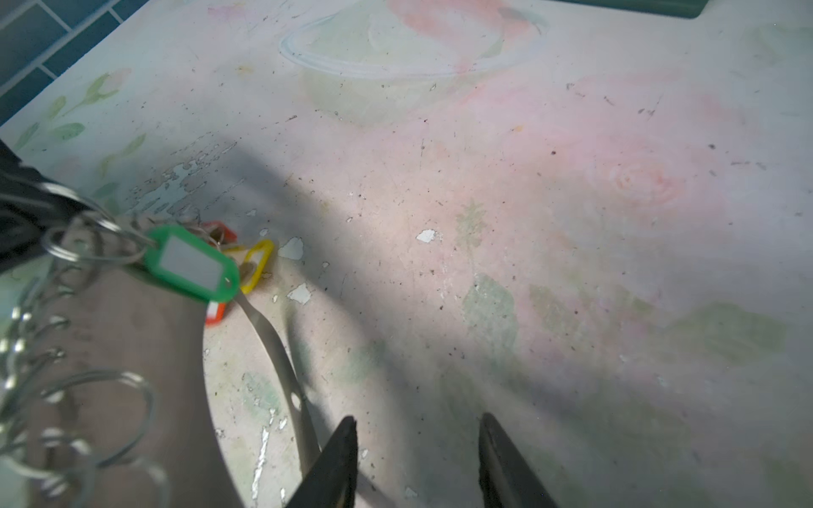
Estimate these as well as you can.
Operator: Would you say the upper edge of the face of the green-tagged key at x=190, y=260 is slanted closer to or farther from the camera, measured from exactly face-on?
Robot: Farther from the camera
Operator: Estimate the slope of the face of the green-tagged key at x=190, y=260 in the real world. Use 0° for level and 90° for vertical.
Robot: 79 degrees
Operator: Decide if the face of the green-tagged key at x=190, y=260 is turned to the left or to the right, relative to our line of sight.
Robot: To the right
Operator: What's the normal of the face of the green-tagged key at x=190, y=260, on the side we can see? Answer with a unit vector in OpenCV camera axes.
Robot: (0.92, -0.26, -0.29)
